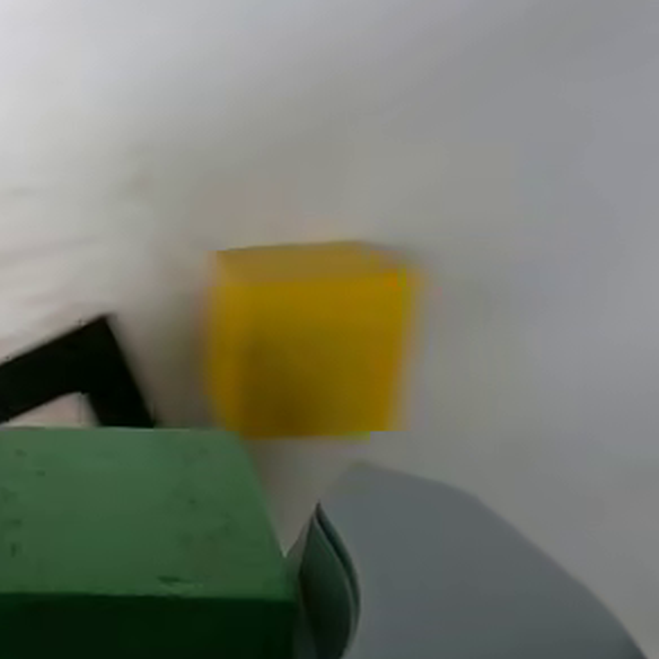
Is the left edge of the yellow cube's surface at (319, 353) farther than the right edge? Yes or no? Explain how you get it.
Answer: Normal (right, down, forward): [0.24, 0.27, -0.93]
Result: No
